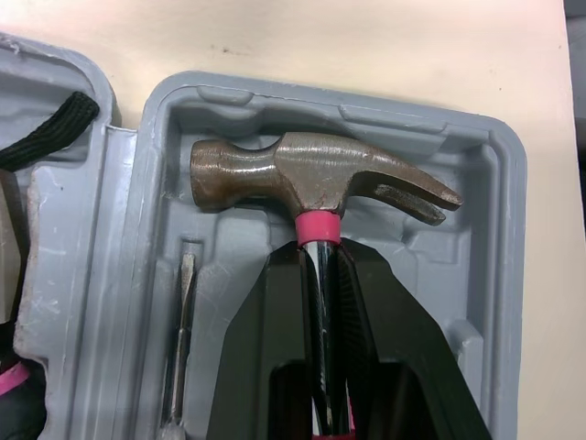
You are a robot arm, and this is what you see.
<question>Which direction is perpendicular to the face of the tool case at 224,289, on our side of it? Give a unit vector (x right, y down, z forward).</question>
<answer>x=0.07, y=-0.09, z=-0.99</answer>
